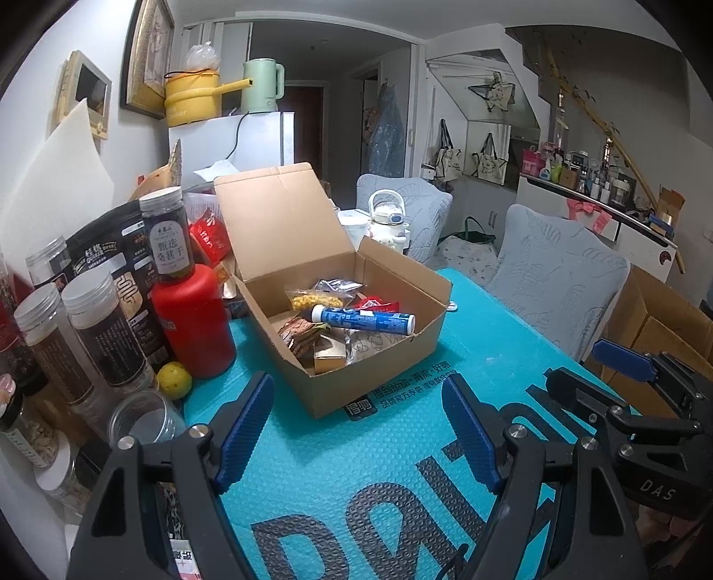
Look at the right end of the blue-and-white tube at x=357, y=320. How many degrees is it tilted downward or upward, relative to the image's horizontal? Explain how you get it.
Ends: right x=415, y=326; left x=299, y=313
Result: 6° down
